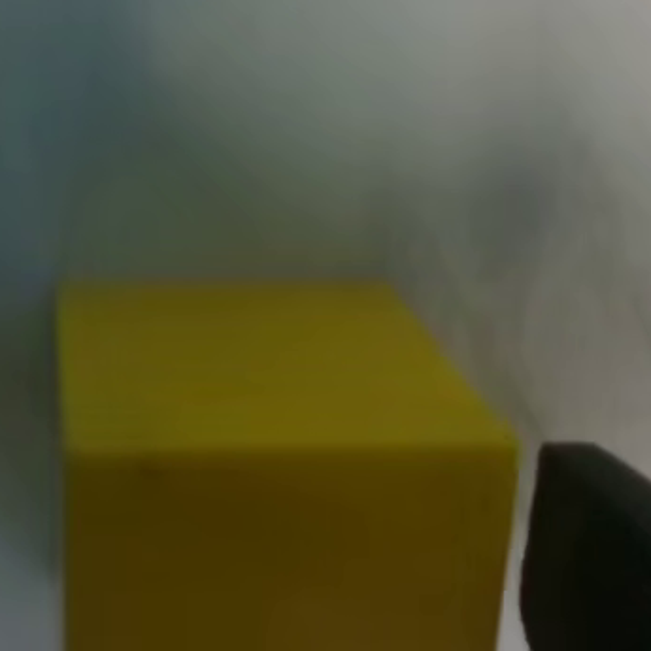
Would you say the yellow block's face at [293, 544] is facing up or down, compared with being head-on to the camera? down
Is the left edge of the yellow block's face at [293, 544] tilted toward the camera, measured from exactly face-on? yep
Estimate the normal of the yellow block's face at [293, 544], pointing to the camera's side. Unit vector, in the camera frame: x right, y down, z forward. (0.23, 0.36, -0.91)
